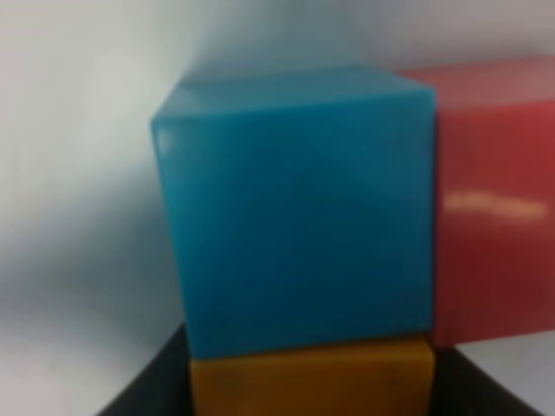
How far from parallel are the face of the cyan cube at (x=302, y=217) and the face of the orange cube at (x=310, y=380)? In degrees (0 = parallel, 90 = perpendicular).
3 degrees

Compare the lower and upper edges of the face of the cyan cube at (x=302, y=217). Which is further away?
lower

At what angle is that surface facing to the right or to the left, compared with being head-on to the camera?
right by 9 degrees

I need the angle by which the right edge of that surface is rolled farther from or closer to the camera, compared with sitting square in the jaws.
farther by 4 degrees

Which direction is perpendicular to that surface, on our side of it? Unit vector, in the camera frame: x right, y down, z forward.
[0.10, 0.37, -0.92]

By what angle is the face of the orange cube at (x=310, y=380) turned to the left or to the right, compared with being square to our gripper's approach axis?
right by 2 degrees

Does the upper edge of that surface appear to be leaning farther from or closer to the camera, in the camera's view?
closer

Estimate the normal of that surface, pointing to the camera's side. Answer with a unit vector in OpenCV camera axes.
[0.07, 0.34, -0.94]

